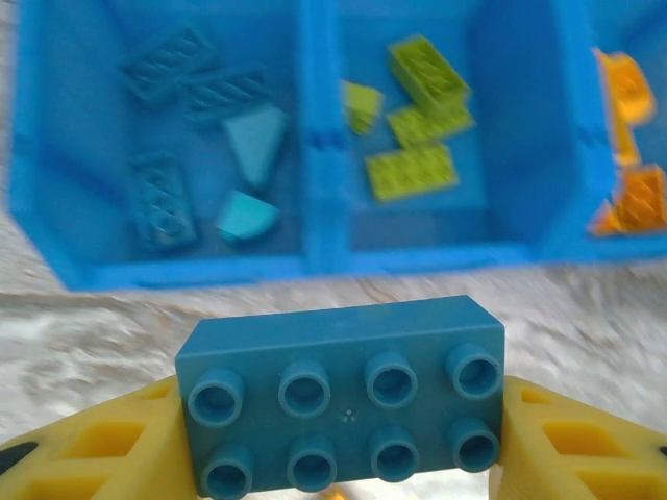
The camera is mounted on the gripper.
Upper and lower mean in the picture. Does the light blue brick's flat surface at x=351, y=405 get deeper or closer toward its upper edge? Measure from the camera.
closer

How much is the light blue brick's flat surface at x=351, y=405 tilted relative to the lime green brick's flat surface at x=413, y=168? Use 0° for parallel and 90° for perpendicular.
14°

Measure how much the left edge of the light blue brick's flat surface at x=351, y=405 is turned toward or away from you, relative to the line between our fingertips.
4° toward

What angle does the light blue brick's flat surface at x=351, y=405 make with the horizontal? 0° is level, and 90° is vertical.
16°

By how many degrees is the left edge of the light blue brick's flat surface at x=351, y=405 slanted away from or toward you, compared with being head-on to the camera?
5° toward

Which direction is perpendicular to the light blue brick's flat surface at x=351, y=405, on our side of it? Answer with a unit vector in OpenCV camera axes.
(0.04, 0.14, -0.99)

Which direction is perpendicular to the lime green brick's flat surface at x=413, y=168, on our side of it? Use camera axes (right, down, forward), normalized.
(0.11, -0.09, -0.99)

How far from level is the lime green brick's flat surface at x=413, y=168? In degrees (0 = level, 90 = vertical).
2°

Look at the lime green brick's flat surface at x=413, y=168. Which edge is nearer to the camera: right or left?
left

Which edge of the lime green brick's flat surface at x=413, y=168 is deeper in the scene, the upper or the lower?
upper

